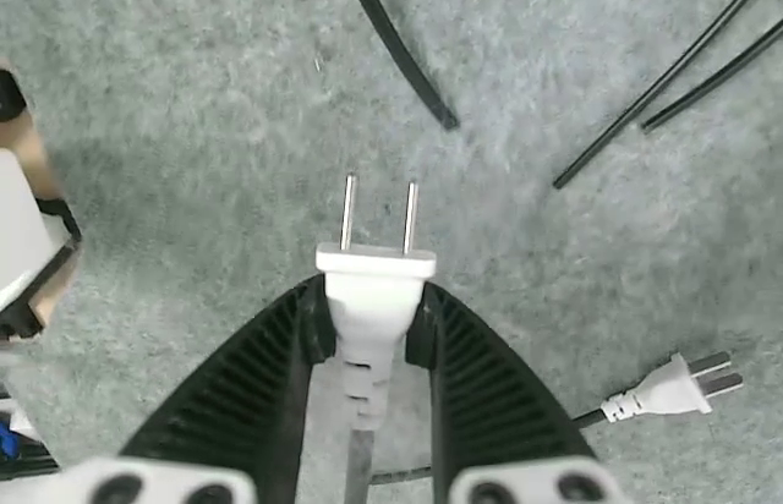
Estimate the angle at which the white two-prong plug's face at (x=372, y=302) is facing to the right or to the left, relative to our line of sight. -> to the left by 6°
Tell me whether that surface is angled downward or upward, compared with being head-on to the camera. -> downward
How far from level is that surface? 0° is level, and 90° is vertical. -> 15°
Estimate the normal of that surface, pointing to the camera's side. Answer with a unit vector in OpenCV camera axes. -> [-0.07, 0.28, -0.96]
